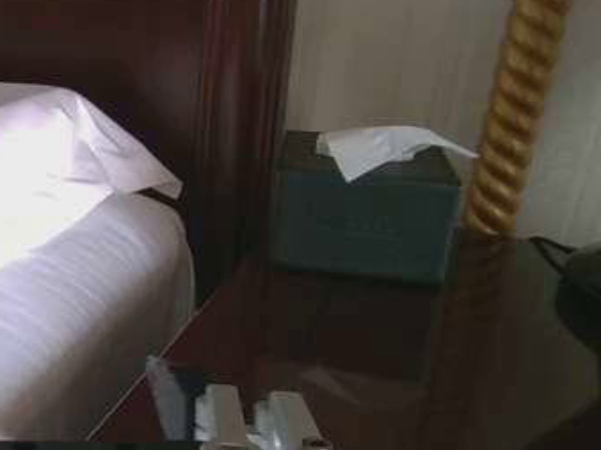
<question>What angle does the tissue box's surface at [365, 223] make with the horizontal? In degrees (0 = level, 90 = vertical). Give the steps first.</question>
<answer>Normal (right, down, forward): [0.01, 0.40, -0.92]
Up: [0.08, -0.91, -0.40]
Result: 89 degrees</answer>
